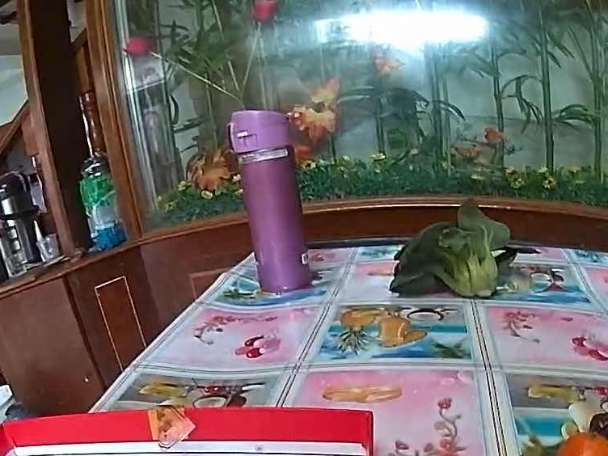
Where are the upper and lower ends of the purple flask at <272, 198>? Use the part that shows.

<259, 107> and <286, 291>

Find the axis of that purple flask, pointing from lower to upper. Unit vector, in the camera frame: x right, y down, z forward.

[-0.13, -0.98, -0.18]

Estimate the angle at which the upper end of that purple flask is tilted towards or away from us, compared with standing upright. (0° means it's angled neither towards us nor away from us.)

0 deg.

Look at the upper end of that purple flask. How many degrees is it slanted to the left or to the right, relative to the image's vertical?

Left by 8 deg.

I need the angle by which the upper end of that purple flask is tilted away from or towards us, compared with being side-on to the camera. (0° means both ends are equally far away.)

Towards by 7 deg.

